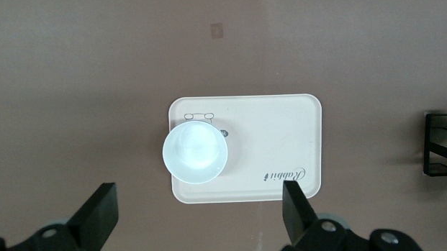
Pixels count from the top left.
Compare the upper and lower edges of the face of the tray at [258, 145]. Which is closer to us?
the upper edge
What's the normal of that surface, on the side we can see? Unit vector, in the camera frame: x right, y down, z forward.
[0.03, 0.23, -0.97]
